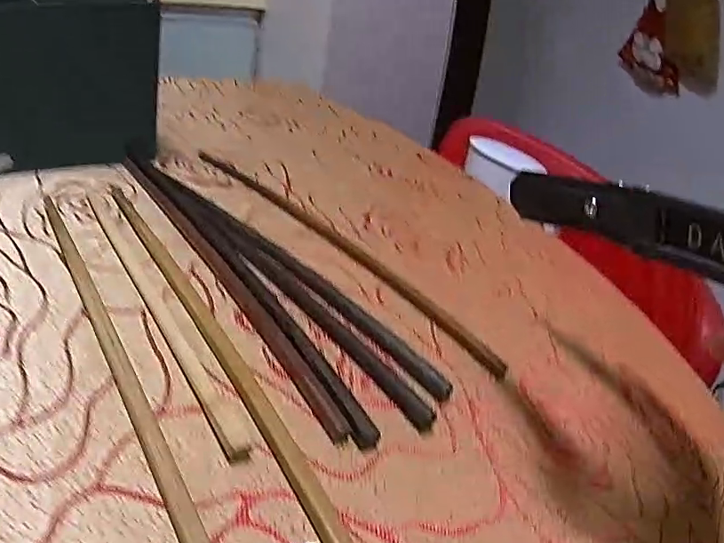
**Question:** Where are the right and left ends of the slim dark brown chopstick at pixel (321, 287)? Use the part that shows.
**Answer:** (449, 397) and (183, 188)

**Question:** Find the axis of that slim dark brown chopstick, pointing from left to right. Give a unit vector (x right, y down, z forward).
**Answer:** (0.71, 0.50, -0.50)

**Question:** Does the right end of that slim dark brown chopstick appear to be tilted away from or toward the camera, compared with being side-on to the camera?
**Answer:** Toward

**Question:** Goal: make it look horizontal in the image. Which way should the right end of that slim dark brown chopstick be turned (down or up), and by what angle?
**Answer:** Turn it 38° up

